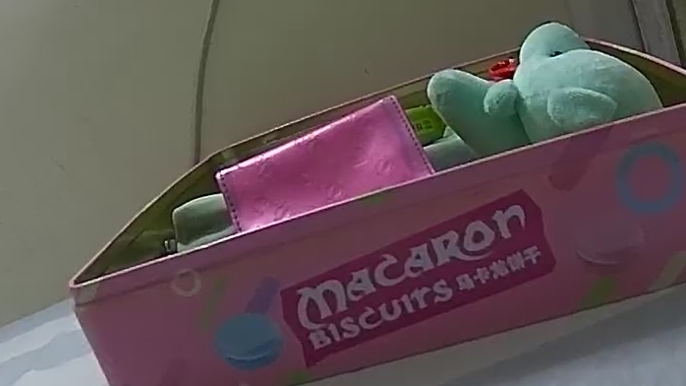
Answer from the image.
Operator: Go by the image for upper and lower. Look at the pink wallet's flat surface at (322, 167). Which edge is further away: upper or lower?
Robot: The upper edge
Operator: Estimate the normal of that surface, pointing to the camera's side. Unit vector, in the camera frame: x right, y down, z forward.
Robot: [-0.18, -0.46, -0.87]
